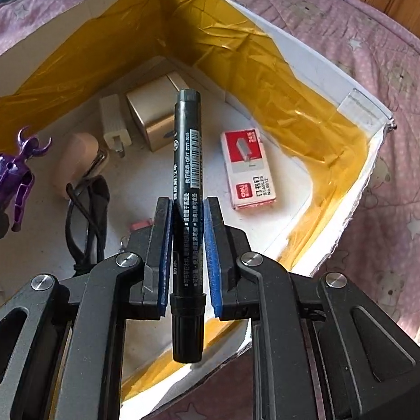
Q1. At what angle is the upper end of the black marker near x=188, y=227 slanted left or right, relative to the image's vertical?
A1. 0 deg

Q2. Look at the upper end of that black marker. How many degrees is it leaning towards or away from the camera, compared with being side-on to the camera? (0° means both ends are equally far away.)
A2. away by 12 deg

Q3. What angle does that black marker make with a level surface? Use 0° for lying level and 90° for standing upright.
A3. 0 deg

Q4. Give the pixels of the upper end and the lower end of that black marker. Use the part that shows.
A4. x=188, y=89 and x=187, y=362

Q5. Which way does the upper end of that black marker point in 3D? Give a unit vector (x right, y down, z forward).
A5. x=-0.03, y=-0.98, z=0.22

